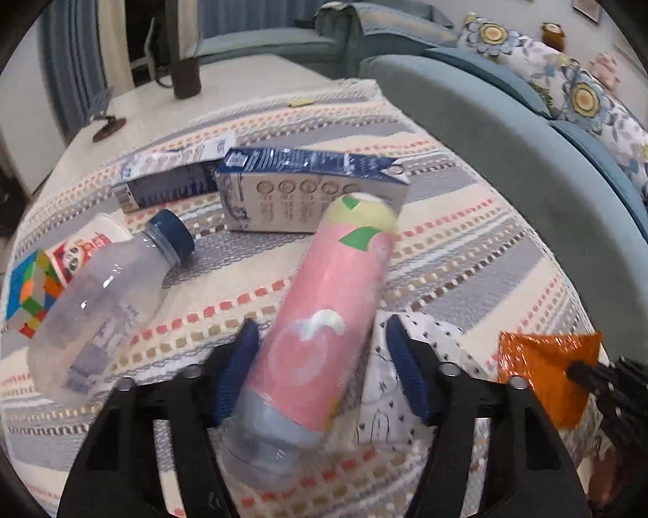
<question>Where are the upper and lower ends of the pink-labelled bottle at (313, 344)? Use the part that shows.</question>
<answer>(374, 196) and (246, 485)</answer>
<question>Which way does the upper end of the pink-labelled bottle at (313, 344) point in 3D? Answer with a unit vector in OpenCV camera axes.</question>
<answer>(0.38, -0.82, 0.43)</answer>
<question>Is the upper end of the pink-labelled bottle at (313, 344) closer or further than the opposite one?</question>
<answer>Further.</answer>
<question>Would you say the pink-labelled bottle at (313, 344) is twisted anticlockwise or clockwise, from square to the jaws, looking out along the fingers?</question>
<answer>Clockwise.</answer>
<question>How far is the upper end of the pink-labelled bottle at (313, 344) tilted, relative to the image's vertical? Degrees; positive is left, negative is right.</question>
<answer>-24</answer>
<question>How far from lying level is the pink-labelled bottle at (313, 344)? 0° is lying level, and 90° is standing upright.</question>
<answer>8 degrees.</answer>
